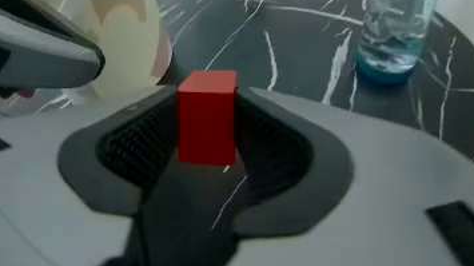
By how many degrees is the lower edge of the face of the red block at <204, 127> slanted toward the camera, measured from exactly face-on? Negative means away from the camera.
-21
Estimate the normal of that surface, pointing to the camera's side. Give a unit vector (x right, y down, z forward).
x=0.08, y=0.38, z=-0.92
